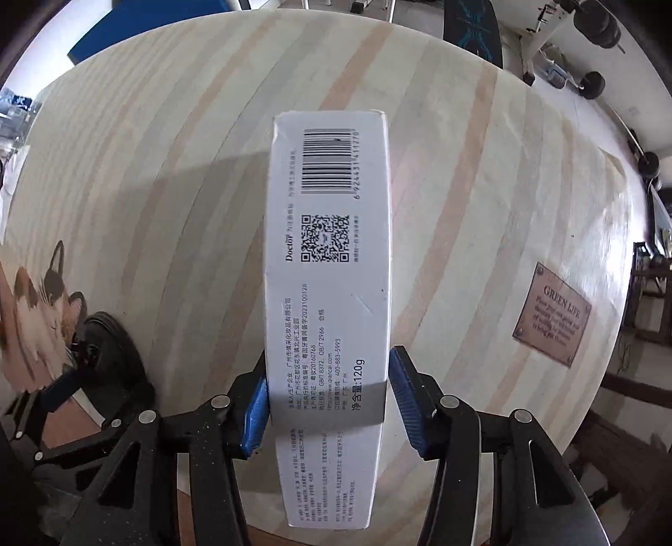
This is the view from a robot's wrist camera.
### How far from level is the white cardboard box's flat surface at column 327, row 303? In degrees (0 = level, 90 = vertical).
2 degrees

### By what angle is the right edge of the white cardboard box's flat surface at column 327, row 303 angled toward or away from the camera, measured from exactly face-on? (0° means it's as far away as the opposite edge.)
1 degree toward

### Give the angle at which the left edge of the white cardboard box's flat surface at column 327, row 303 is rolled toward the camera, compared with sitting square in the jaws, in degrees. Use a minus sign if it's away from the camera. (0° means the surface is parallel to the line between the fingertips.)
0

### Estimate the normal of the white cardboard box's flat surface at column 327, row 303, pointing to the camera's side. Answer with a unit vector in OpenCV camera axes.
[0.01, 0.00, -1.00]

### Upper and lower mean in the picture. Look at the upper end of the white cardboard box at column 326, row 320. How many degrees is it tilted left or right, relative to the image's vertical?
1 degree right

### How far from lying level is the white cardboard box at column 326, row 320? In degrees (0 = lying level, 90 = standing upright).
2 degrees

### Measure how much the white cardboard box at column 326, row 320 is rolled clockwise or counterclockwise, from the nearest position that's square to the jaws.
1 degree clockwise

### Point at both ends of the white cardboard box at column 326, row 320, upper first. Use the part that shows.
column 332, row 108 and column 323, row 529

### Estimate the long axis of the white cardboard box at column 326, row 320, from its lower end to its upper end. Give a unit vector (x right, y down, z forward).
[0.03, -1.00, 0.01]

